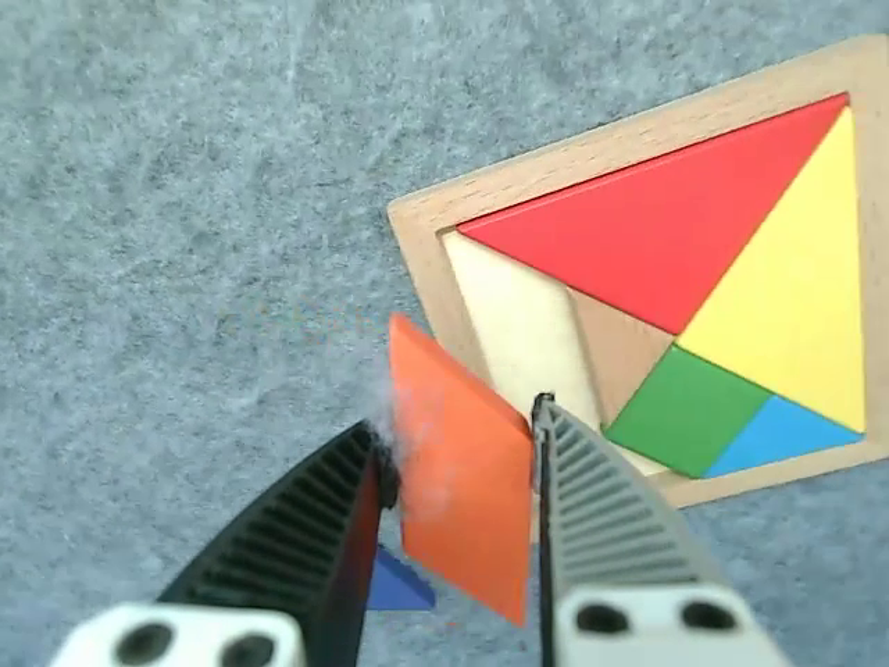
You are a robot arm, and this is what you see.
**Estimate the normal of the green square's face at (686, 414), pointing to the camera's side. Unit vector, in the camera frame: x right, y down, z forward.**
(-0.01, 0.45, -0.89)

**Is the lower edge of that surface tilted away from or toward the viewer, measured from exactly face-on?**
away from the viewer

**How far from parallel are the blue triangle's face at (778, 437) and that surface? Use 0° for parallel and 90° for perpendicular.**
1°

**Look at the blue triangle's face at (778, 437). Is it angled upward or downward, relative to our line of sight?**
downward

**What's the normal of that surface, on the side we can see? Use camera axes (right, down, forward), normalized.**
(-0.02, 0.45, -0.89)

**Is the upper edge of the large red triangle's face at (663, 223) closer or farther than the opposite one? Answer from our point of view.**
closer

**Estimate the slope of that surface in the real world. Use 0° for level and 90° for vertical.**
1°

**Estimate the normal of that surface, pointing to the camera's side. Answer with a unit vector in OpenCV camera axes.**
(-0.02, 0.42, -0.91)

